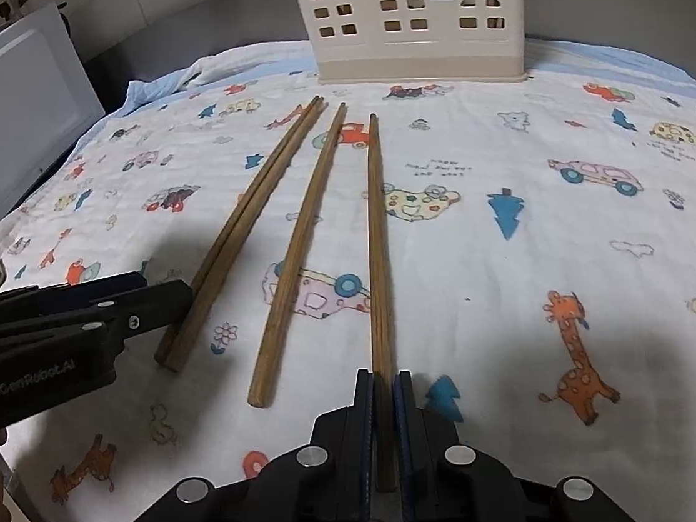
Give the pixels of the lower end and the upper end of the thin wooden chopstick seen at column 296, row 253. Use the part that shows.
column 258, row 407 and column 344, row 103

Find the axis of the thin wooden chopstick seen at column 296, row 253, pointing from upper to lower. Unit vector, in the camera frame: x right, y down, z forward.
[-0.12, 0.74, -0.66]

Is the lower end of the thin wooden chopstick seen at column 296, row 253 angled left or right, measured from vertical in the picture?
left

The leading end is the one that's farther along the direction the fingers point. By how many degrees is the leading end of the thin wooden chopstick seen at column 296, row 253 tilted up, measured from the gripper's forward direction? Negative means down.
37

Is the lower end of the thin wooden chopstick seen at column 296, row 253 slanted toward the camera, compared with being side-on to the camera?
yes

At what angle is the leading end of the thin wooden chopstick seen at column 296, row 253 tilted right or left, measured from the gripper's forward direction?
right by 5 deg

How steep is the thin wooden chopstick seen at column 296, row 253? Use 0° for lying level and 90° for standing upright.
0 deg

